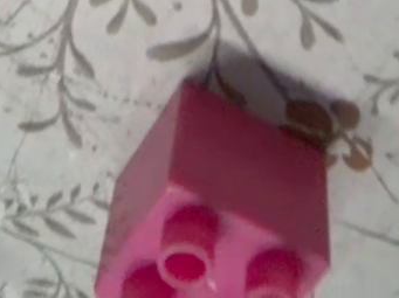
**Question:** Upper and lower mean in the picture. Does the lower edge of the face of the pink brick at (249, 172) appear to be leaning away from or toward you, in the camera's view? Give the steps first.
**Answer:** Normal (right, down, forward): x=0.44, y=-0.52, z=-0.74
Result: toward

